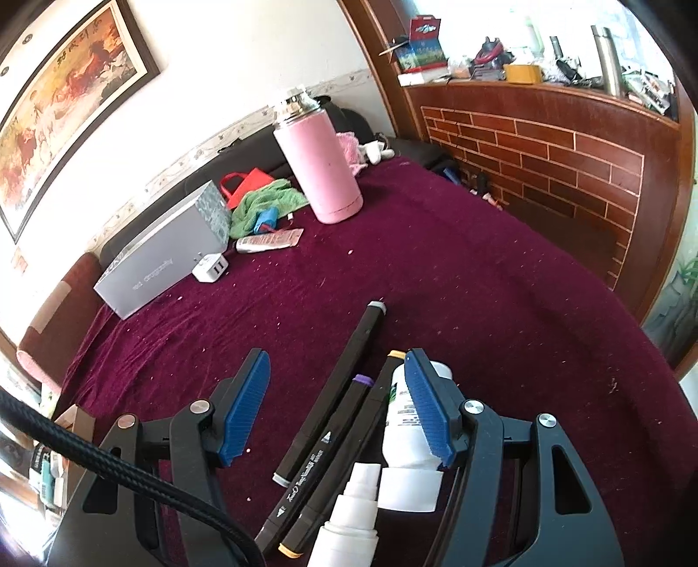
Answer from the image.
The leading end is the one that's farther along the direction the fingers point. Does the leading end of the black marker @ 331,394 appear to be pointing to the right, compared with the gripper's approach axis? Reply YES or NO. YES
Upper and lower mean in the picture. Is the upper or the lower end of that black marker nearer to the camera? Lower.
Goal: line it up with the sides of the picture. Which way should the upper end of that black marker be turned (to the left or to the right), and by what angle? Turn it left by 29°.
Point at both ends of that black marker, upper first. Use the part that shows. 379,300 and 278,484
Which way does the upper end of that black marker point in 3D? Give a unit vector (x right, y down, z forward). x=0.42, y=-0.71, z=0.56
